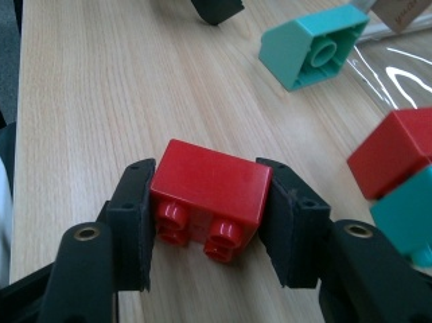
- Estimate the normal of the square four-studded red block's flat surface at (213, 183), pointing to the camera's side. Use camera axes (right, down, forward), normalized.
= [0.11, -0.48, -0.87]
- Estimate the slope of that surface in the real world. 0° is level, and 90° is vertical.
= 3 degrees
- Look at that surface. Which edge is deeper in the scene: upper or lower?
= upper
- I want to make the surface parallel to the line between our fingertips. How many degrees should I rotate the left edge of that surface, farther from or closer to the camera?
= 0 degrees
